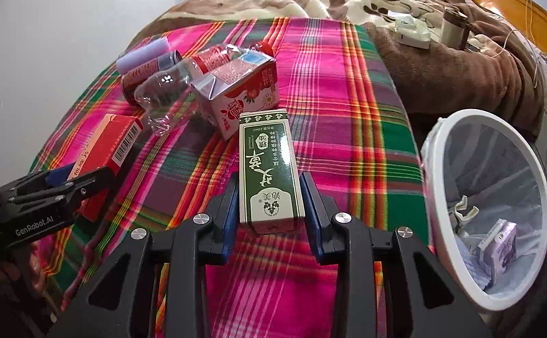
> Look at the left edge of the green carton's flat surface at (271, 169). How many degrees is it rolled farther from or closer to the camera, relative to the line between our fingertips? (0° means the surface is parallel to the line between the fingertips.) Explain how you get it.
Normal (right, down, forward): (-0.08, -0.49, -0.87)
Line between the fingertips: (1.00, 0.00, 0.03)
Result: 6 degrees farther
